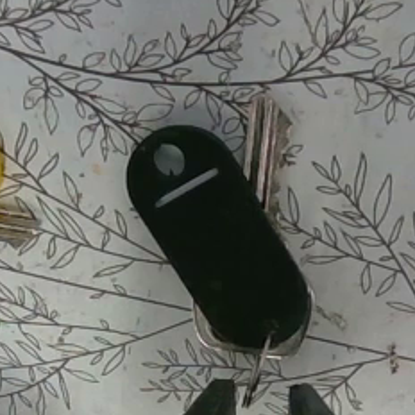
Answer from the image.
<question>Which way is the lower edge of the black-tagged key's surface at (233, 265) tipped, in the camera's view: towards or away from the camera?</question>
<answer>Away.</answer>
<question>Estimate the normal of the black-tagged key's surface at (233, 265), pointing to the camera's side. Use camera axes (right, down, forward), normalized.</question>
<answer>(-0.16, 0.28, -0.95)</answer>
